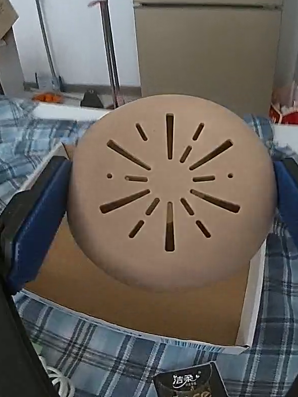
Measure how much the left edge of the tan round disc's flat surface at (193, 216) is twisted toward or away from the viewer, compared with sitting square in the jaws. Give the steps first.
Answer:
Normal (right, down, forward): x=-0.10, y=-0.33, z=-0.94
Line between the fingertips: x=1.00, y=0.01, z=-0.06
Result: 3 degrees away from the viewer
